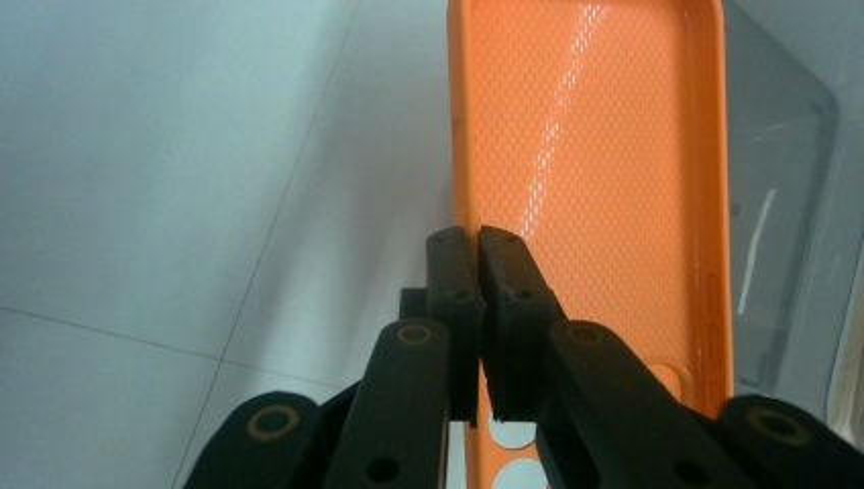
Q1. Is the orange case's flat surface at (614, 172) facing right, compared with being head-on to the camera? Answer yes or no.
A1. yes

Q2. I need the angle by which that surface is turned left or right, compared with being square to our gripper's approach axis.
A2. right by 13°

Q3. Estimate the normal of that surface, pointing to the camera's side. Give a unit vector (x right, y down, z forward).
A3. (0.22, 0.04, -0.98)

